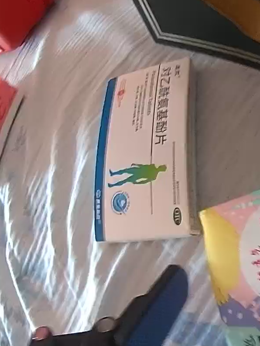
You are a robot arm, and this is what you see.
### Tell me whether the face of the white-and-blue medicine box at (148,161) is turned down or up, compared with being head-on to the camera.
up

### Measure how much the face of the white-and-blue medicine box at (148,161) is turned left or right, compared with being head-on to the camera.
28° left

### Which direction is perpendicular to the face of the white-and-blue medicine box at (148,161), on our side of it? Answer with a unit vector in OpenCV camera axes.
[-0.52, -0.24, -0.82]

